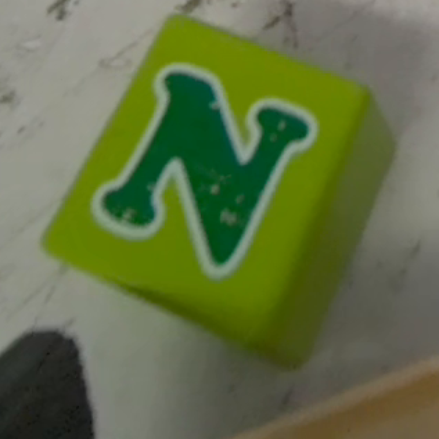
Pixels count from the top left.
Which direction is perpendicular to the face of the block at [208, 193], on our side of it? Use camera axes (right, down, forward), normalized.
(-0.34, -0.25, -0.91)
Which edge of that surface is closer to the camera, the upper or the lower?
the lower edge
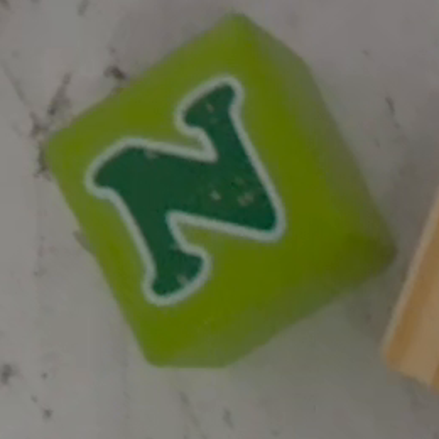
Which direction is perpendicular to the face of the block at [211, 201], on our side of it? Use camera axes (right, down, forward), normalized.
(-0.43, -0.12, -0.90)
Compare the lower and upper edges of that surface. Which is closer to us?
the lower edge
